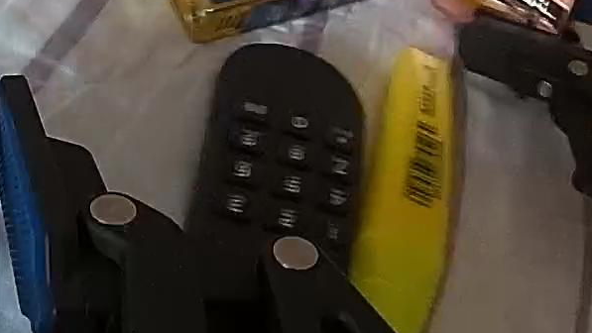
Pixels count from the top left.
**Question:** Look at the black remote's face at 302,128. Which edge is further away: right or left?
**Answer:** Right

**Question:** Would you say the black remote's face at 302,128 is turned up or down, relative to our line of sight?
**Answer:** Up

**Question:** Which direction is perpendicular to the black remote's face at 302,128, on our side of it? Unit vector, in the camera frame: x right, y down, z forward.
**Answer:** (0.42, -0.50, -0.76)

